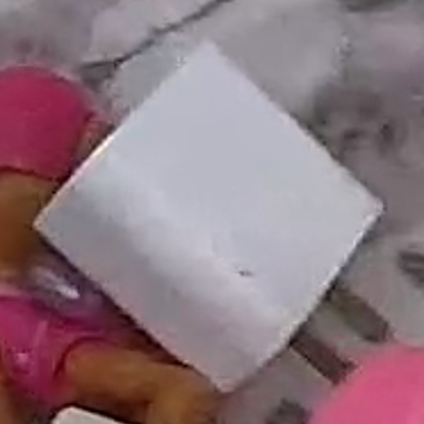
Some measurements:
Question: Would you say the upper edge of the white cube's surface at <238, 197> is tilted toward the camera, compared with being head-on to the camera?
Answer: nope

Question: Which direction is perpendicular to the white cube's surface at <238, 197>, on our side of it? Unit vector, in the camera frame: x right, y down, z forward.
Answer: (0.47, -0.44, -0.77)

